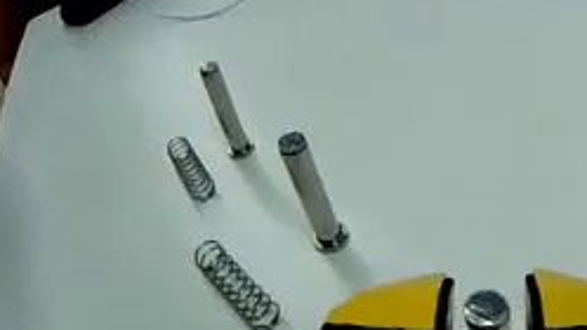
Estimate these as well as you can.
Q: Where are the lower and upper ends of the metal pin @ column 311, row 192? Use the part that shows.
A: column 337, row 250 and column 288, row 133
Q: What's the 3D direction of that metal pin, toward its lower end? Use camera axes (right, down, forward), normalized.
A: x=0.29, y=0.74, z=0.61
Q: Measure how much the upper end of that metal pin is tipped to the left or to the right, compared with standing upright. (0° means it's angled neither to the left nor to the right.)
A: 0°
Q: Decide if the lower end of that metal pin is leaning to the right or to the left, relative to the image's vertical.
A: to the right
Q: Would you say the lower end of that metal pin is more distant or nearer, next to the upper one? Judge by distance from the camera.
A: more distant
